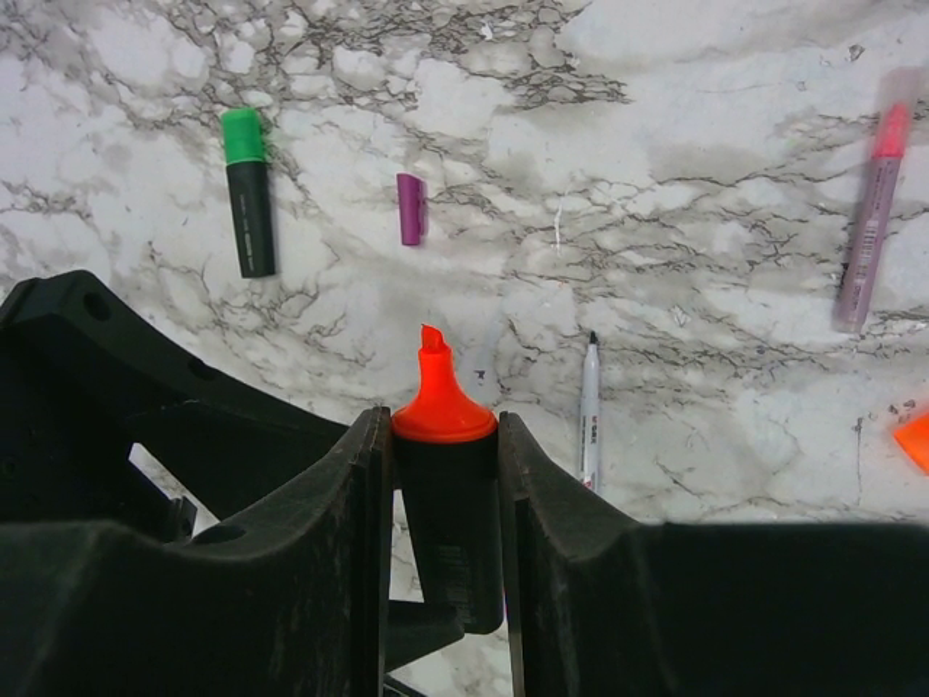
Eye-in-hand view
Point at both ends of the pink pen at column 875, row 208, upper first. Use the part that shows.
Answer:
column 908, row 68 and column 847, row 332
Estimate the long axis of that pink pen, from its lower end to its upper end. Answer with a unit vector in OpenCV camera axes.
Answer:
[0.16, -0.98, -0.09]
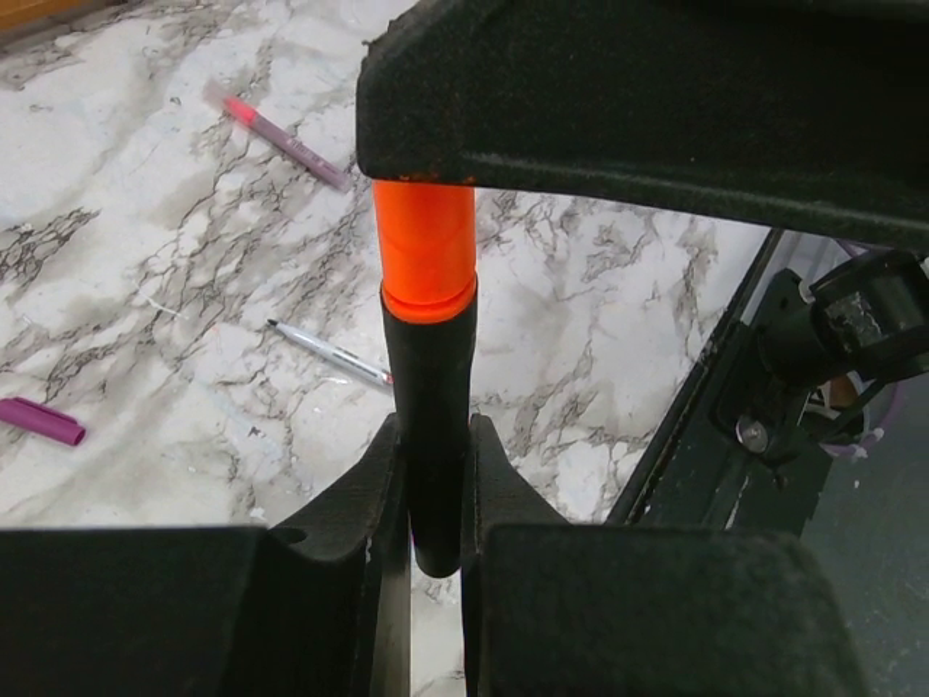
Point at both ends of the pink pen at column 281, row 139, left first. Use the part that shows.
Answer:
column 205, row 86 and column 349, row 187
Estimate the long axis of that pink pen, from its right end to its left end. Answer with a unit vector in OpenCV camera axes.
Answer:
[-0.82, -0.57, -0.03]
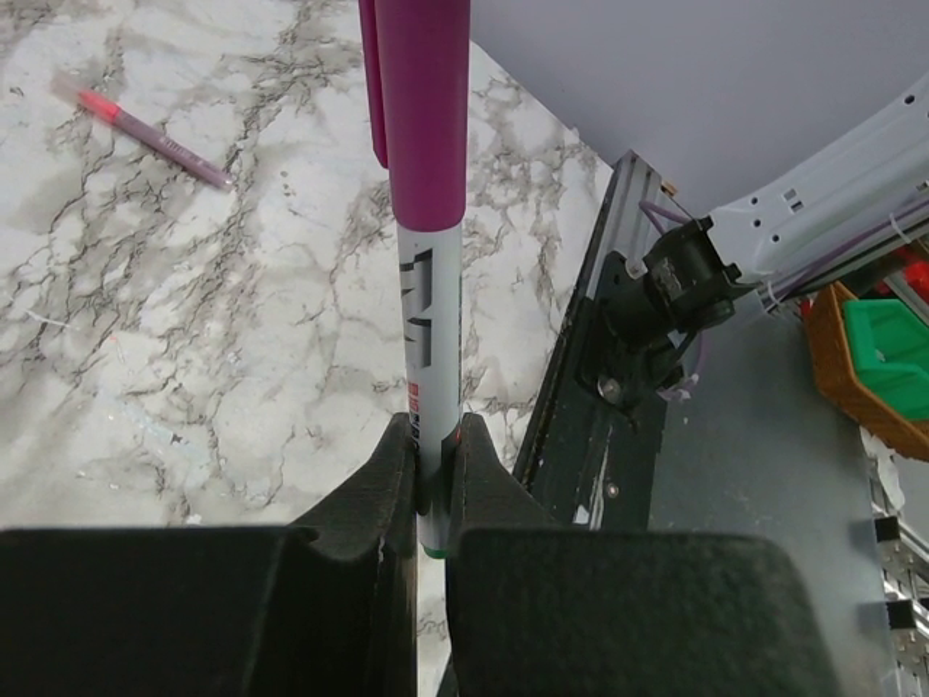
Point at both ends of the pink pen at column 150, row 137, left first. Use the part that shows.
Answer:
column 53, row 78 and column 231, row 186
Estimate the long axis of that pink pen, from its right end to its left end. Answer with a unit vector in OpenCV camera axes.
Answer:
[-0.82, -0.49, -0.30]
